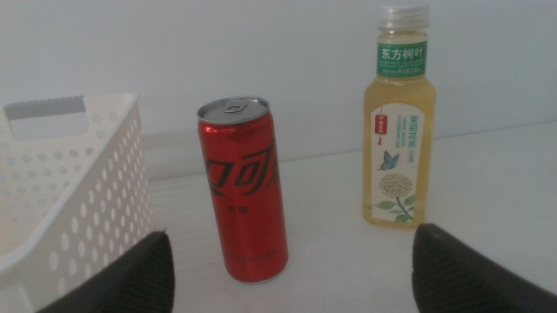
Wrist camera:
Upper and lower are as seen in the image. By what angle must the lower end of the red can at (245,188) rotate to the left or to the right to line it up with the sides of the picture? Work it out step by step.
Ends: lower (259,282); upper (231,97)
Result: Turn it left by 9°.

